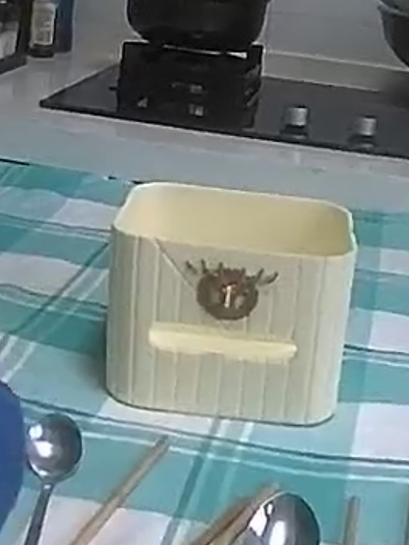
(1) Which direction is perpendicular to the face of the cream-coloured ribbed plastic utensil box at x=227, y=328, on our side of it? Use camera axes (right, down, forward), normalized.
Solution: (-0.10, 0.37, -0.92)
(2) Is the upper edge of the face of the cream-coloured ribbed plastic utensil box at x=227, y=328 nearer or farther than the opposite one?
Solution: nearer
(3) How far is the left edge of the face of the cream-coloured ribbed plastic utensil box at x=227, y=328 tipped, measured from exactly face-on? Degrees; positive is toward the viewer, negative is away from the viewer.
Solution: -5
